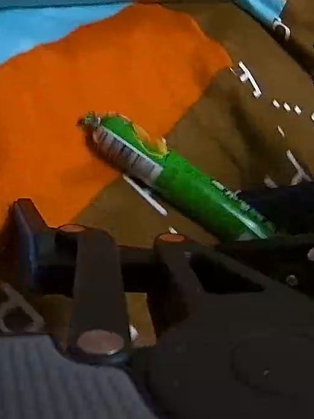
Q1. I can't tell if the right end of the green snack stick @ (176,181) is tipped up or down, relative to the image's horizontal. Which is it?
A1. Down.

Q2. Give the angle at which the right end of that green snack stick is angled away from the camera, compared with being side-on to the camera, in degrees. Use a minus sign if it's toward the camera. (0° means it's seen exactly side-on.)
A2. 2

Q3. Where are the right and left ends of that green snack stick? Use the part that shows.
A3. (267,245) and (83,118)

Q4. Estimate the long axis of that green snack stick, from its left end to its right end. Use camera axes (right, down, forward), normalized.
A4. (0.82, 0.57, 0.03)

